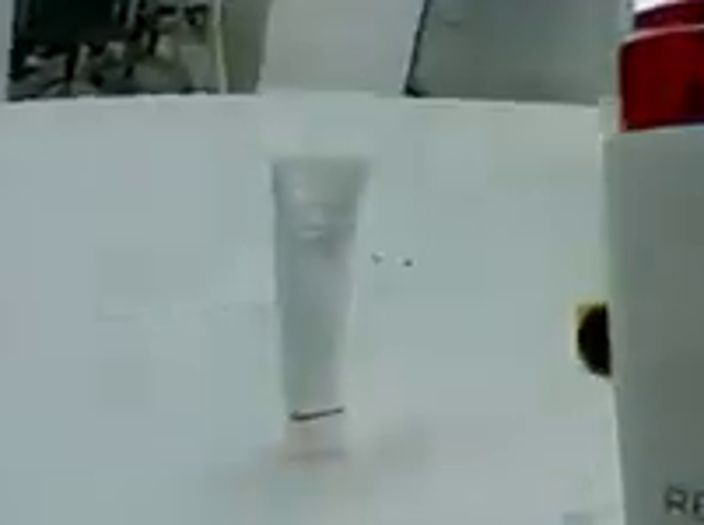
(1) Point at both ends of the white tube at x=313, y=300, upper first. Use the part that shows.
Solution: x=321, y=155 and x=317, y=446
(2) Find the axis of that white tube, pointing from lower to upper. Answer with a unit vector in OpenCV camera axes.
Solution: (0.06, -0.91, -0.42)
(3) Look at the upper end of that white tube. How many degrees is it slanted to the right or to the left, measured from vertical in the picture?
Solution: 1 degree to the right.
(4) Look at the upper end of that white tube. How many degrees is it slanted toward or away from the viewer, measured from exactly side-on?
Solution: 29 degrees toward the viewer.
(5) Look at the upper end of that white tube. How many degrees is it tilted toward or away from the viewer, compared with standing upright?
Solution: 1 degree away from the viewer.
